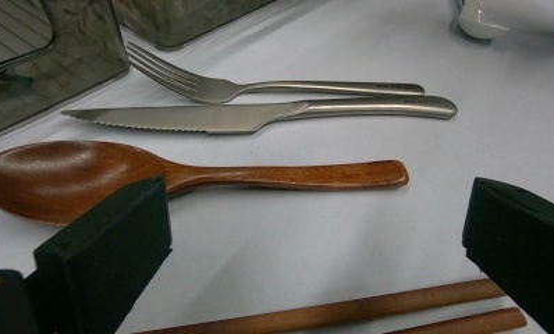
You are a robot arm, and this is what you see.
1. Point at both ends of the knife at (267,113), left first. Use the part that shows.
(63,125) and (456,103)
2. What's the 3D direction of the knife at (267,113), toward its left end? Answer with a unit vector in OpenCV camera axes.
(-0.97, 0.10, -0.22)
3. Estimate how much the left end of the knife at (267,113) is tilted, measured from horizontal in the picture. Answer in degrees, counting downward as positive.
3
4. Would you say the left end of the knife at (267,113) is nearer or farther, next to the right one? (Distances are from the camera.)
Nearer
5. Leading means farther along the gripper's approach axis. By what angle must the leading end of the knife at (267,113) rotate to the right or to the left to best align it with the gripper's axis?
Turn it 74° left
